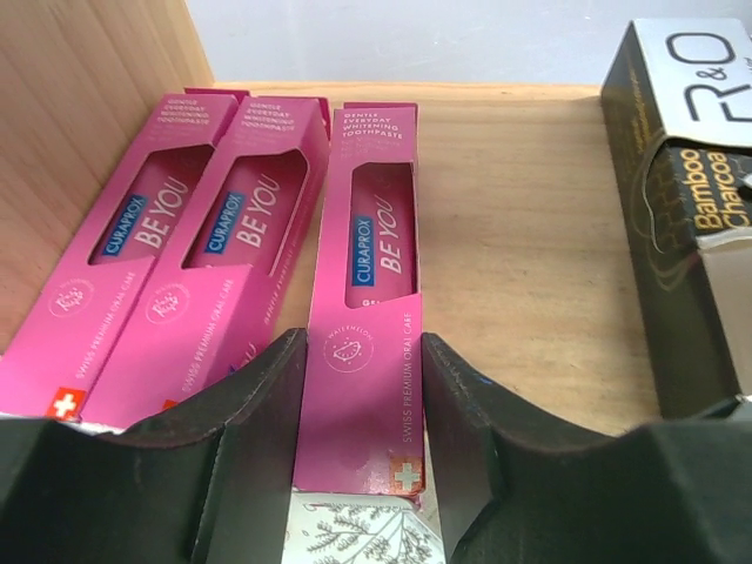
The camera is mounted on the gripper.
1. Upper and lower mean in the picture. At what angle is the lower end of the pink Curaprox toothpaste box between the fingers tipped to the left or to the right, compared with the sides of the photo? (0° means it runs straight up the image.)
1 degree to the left.
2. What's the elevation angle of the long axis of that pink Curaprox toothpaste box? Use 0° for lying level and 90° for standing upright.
2 degrees.
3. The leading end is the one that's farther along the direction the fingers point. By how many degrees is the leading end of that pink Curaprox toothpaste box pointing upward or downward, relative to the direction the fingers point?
6 degrees upward.
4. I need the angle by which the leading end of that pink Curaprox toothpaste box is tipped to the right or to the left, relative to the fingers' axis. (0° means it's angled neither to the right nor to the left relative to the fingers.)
1 degree to the right.
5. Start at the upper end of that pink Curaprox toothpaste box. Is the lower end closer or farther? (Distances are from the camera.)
Closer.
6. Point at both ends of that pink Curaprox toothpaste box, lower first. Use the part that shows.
362,495 and 371,103
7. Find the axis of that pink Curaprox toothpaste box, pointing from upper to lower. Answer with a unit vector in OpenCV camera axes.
x=-0.01, y=0.82, z=-0.57
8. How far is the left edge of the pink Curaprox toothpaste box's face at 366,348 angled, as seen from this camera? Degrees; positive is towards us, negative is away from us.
-5
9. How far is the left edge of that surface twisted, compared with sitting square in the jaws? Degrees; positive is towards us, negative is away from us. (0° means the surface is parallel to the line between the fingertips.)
-4
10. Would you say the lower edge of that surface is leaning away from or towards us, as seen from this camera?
Towards us.
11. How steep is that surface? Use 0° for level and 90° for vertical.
0 degrees.
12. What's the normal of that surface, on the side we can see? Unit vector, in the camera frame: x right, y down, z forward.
x=-0.06, y=-0.54, z=-0.84
